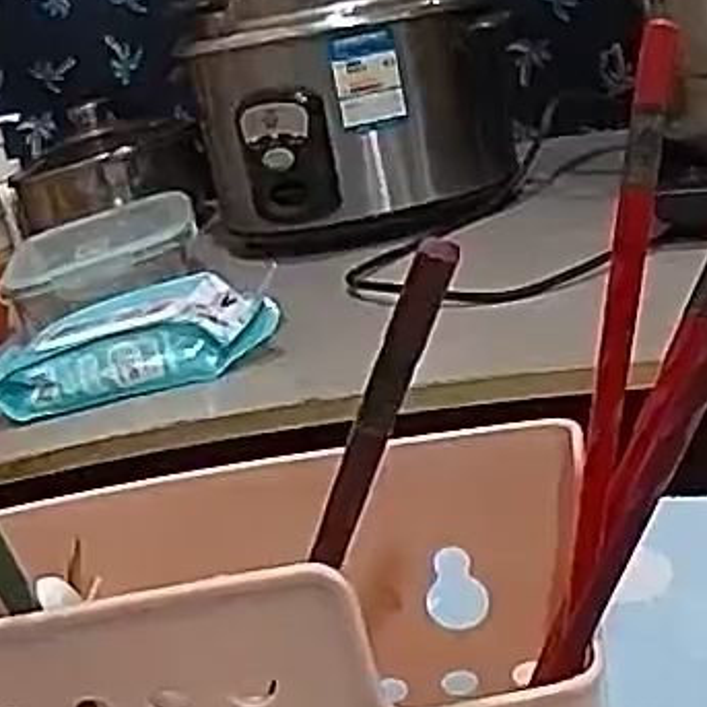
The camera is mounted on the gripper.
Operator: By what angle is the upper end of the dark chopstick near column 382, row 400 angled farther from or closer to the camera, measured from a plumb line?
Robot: 14° closer to the camera
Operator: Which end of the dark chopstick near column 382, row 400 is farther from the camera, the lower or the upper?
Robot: the lower end
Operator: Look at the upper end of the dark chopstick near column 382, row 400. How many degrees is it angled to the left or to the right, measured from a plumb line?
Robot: 27° to the right
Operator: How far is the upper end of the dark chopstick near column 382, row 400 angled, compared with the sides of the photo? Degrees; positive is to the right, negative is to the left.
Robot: 20
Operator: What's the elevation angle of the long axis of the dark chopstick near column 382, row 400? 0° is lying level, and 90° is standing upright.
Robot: 61°
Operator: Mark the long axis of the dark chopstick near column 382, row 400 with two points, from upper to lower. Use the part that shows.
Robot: column 444, row 238 and column 324, row 564
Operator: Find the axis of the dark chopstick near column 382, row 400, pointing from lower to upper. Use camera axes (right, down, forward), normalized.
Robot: (0.27, -0.83, -0.50)
